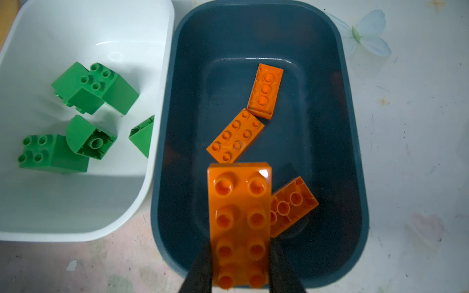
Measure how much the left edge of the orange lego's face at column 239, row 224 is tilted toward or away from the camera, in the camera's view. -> 2° toward the camera.
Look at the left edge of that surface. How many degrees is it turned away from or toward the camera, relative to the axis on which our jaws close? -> 1° toward the camera.
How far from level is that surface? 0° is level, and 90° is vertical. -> 17°.
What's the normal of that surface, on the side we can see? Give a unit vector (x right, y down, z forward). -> [0.01, 0.03, -1.00]
